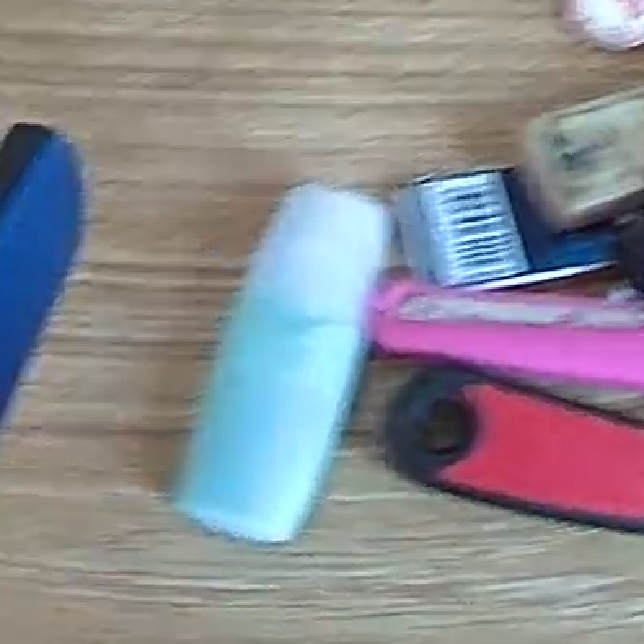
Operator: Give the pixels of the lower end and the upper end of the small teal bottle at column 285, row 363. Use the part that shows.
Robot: column 231, row 535 and column 340, row 188
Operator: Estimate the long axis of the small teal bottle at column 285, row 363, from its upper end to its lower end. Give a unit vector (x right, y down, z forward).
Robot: x=-0.26, y=0.89, z=-0.38
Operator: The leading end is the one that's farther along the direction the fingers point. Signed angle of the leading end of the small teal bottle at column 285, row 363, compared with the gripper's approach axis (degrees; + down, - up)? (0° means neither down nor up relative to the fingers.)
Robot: -25
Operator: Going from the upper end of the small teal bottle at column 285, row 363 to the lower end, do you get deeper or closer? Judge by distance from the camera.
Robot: closer
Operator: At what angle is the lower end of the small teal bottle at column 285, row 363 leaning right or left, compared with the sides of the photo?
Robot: 17 degrees left
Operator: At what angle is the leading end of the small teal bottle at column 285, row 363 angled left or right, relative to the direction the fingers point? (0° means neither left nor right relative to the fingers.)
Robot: 14 degrees right
